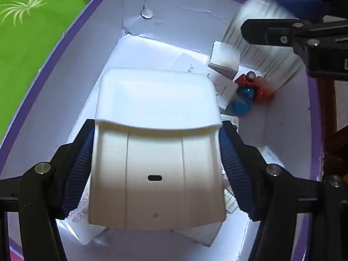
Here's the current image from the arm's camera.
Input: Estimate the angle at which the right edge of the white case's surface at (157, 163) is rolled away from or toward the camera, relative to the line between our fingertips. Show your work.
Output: Normal (right, down, forward): [0.18, -0.18, -0.97]
Line between the fingertips: [1.00, -0.01, 0.09]
Result: 5 deg away from the camera
